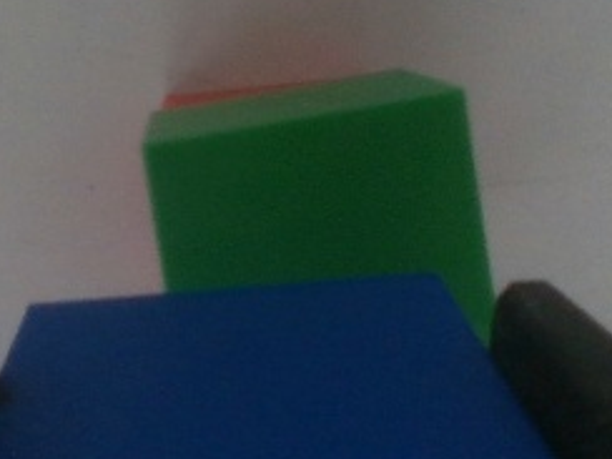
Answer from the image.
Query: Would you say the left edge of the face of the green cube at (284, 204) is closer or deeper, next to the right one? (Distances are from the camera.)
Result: Closer.
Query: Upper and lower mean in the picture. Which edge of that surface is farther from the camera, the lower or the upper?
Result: The lower edge.
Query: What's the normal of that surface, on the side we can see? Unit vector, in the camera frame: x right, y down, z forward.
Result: (0.16, 0.20, -0.97)
